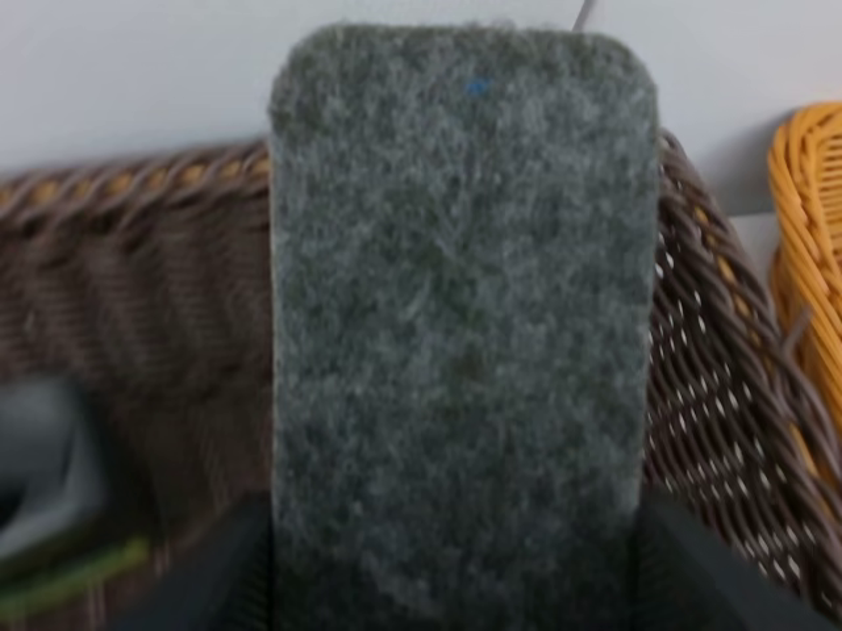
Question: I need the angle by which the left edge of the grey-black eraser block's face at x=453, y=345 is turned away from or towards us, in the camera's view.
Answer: towards us by 5°

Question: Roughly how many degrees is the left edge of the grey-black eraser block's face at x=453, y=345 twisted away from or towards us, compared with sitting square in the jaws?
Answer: towards us by 3°

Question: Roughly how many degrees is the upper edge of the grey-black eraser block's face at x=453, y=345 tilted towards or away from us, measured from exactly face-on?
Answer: towards us by 5°

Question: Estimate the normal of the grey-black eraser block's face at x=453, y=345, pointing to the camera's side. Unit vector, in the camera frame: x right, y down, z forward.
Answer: x=0.04, y=0.06, z=-1.00

